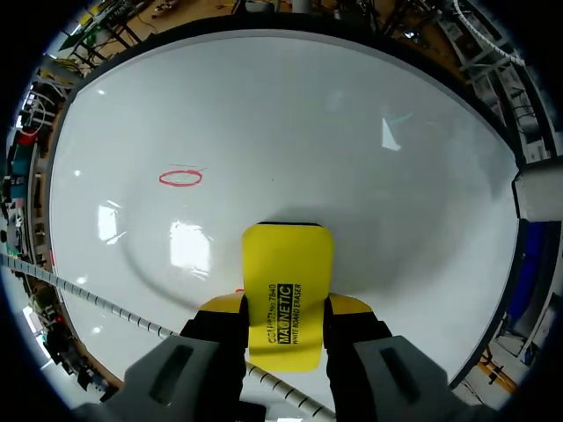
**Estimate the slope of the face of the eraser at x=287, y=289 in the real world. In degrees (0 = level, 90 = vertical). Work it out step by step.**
Normal (right, down, forward): [-0.01, -0.12, -0.99]
Up: [-0.03, 0.04, -1.00]
Result: 9°

